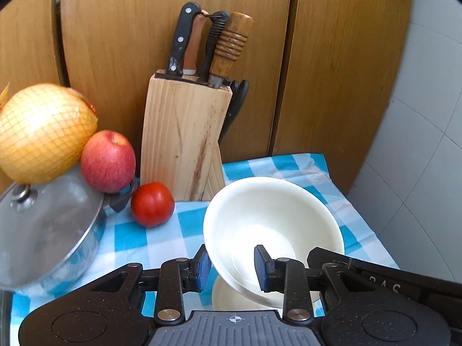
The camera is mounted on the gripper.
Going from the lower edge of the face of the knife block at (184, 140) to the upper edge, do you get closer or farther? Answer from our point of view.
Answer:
Closer.
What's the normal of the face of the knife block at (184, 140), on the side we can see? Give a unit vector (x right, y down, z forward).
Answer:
[0.11, 0.60, -0.79]
